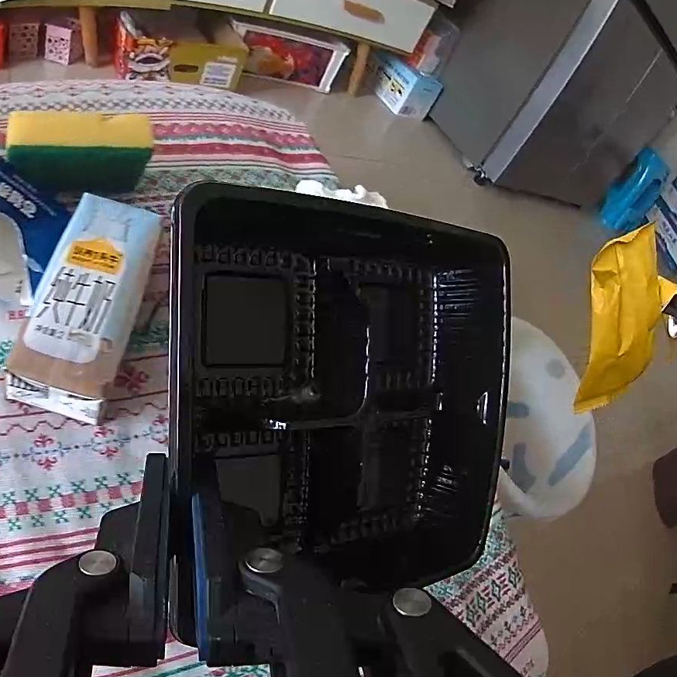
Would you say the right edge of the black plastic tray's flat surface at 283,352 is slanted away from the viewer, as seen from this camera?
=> yes
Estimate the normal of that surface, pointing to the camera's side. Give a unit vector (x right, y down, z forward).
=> x=0.55, y=0.04, z=-0.84
